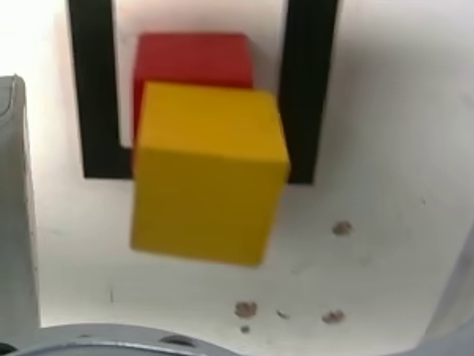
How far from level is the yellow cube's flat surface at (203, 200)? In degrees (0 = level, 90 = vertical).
1°.
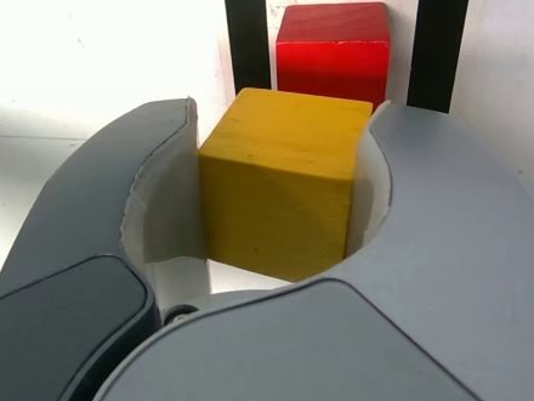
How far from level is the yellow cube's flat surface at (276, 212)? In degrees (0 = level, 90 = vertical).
10°.
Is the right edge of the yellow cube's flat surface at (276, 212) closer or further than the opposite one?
Closer.
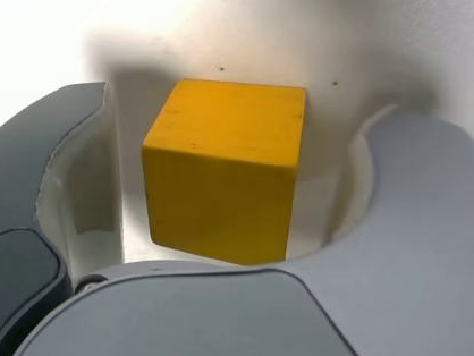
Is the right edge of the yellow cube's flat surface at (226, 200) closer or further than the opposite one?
Closer.
